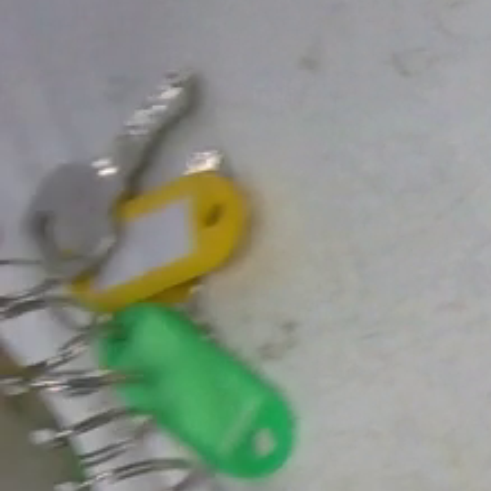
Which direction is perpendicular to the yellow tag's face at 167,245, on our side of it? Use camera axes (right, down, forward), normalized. x=-0.70, y=-0.13, z=-0.70
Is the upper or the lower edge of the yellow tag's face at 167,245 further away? the upper edge
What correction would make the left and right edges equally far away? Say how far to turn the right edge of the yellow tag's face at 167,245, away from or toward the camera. turn it 48° away from the camera
